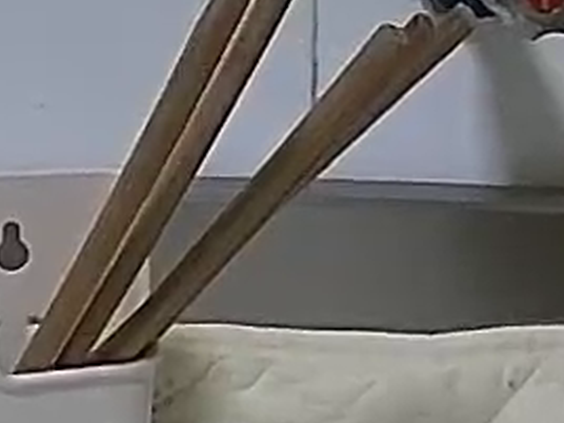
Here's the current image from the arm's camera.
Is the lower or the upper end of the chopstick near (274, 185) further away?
Lower.
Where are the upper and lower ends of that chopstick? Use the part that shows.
(447, 1) and (99, 370)
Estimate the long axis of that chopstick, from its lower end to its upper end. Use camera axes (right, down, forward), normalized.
x=0.62, y=-0.64, z=-0.45
